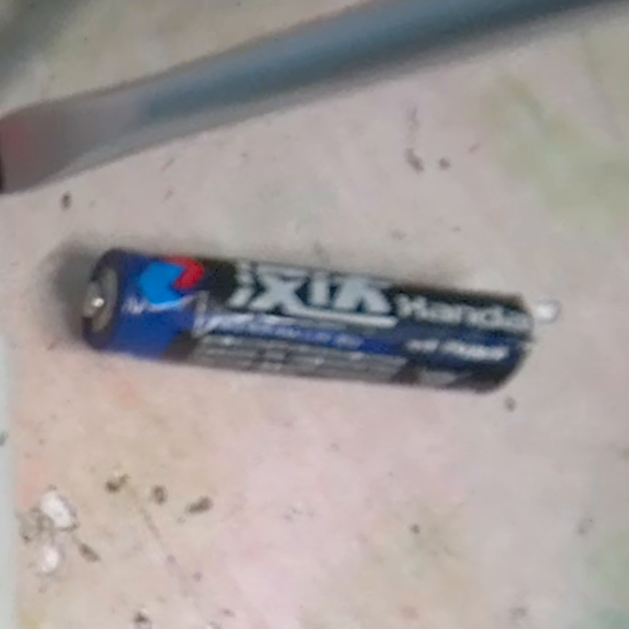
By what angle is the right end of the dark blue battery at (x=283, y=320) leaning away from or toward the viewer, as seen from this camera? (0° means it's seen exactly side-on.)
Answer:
away by 32 deg
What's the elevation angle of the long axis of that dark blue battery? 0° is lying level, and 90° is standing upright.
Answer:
0 deg
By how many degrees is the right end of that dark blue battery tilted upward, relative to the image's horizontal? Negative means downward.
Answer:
-7
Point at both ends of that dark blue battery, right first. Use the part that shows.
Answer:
(x=528, y=352) and (x=84, y=295)
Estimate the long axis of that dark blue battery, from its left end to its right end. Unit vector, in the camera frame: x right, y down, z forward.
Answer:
[0.83, 0.16, 0.53]
